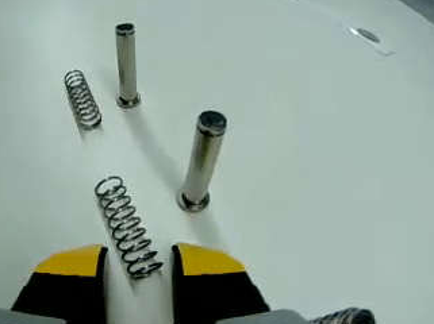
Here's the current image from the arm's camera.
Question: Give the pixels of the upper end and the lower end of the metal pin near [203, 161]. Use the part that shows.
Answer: [214, 111] and [190, 211]

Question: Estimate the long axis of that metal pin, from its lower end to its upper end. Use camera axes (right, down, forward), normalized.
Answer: (0.18, -0.61, -0.78)

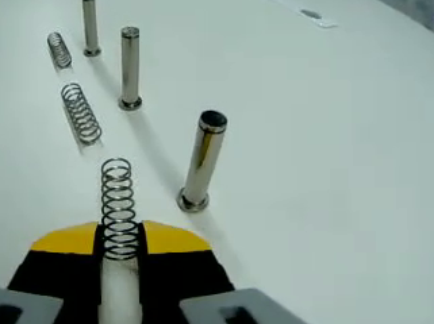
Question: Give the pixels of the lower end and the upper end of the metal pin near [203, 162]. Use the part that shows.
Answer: [188, 212] and [215, 111]

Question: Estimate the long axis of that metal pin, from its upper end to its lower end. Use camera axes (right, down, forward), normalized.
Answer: (-0.20, 0.66, 0.72)

